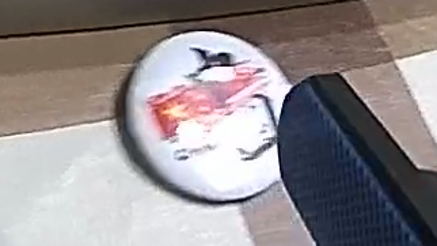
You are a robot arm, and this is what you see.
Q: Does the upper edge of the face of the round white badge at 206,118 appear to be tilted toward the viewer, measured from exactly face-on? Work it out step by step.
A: Normal (right, down, forward): (0.39, -0.39, -0.83)
Result: No
